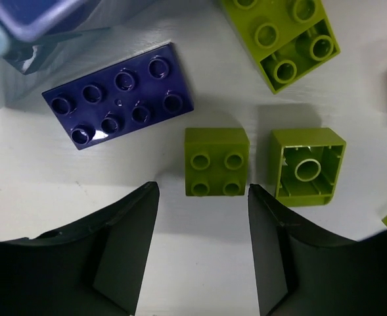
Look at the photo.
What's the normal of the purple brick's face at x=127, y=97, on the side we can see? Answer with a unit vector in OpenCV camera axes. x=-0.01, y=0.44, z=-0.90
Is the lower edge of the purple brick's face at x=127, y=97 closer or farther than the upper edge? Farther
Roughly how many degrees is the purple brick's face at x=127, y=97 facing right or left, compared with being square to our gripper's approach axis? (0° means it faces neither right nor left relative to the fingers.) Right by 4°
